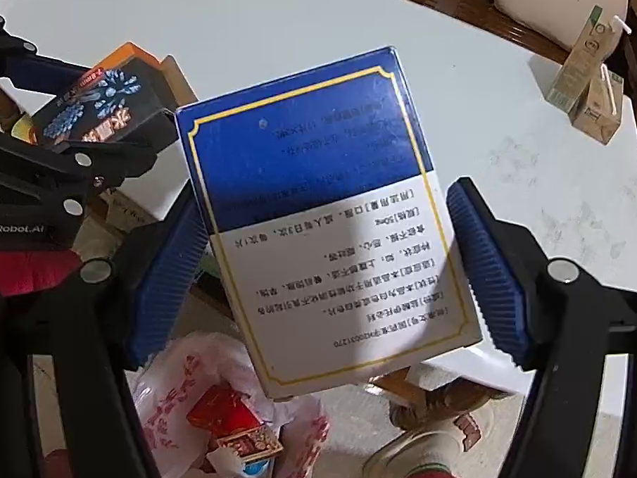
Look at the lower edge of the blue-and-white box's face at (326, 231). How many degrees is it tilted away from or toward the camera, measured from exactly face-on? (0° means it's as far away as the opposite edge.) 7° away
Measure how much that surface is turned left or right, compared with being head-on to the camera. 3° left
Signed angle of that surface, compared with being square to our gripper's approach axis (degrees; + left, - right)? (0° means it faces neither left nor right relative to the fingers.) 3
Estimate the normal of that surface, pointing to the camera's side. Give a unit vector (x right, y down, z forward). (-0.07, 0.14, -0.99)
